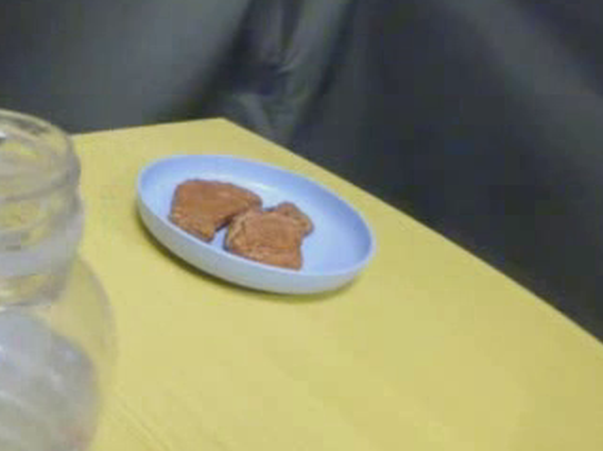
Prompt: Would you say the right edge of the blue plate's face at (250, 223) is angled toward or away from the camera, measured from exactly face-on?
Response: away from the camera

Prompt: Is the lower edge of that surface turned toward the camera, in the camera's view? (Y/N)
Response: Y

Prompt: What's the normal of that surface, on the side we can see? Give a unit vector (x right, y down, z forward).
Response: (0.33, -0.84, -0.44)

